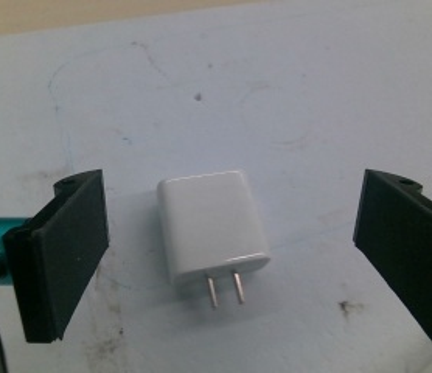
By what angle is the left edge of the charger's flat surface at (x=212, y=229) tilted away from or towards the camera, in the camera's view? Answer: 5° towards the camera
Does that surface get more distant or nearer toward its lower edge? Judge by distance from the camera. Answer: nearer
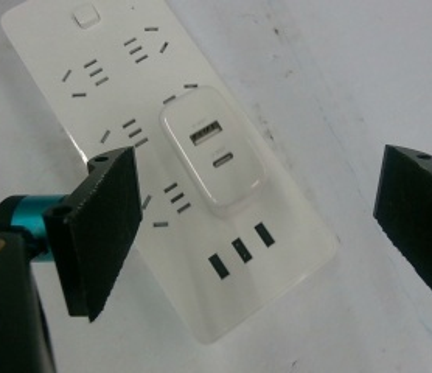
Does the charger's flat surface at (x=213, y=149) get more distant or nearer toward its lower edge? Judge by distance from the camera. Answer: nearer
